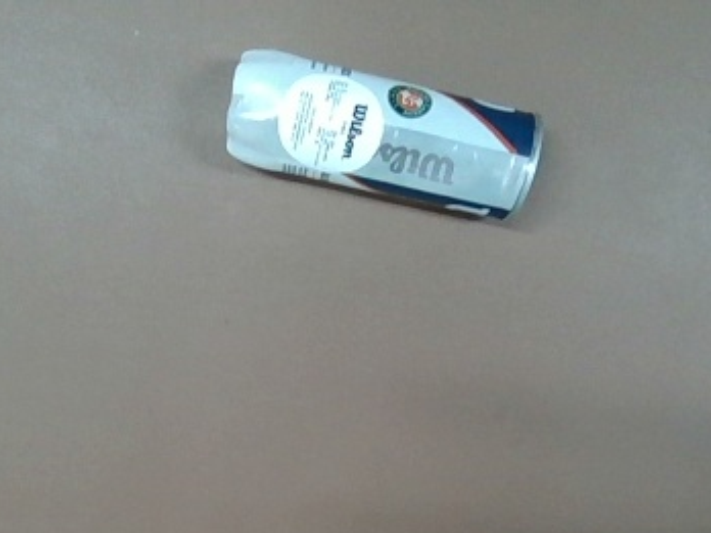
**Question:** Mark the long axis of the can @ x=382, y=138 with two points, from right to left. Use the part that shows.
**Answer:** x=534, y=177 and x=230, y=100

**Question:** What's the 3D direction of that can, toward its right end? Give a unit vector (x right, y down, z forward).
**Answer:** x=0.97, y=0.23, z=0.07

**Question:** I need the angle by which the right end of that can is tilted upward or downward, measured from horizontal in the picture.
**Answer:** Down by 14 degrees.

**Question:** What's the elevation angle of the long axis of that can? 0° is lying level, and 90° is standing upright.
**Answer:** 0 degrees.

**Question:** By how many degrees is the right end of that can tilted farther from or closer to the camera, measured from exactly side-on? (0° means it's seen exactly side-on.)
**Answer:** Farther by 4 degrees.

